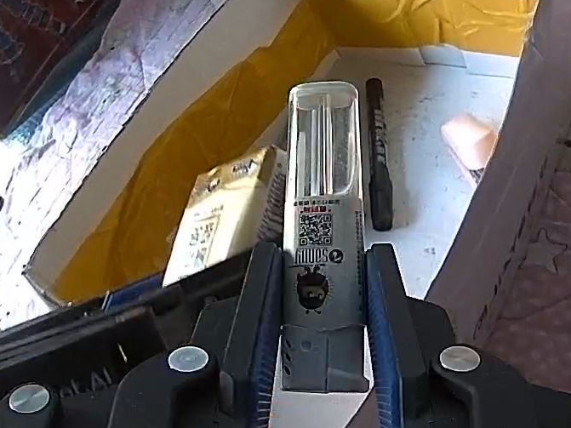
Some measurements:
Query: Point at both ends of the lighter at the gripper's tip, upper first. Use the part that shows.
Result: (329, 81) and (317, 391)
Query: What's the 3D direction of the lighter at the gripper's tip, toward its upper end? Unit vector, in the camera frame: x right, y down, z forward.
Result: (0.07, -0.92, 0.39)
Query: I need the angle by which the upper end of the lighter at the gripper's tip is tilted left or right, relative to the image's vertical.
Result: right by 2 deg
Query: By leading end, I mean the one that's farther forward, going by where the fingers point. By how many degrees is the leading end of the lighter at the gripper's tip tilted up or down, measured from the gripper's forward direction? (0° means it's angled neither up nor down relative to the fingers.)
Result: up by 42 deg
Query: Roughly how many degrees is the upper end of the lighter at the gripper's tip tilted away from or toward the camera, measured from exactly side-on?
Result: away from the camera by 22 deg
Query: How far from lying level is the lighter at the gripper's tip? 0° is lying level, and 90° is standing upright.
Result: 9 deg
